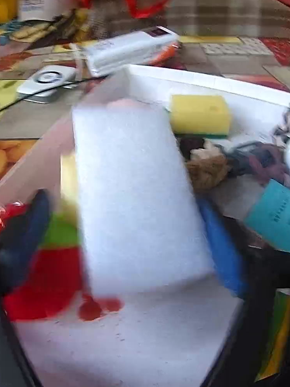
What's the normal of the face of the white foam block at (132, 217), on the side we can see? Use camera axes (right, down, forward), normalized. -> [0.17, -0.35, -0.92]
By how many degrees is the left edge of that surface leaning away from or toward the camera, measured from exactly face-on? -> 7° toward
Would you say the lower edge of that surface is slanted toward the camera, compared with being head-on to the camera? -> Yes
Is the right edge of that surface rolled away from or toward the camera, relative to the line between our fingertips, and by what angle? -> 4° away
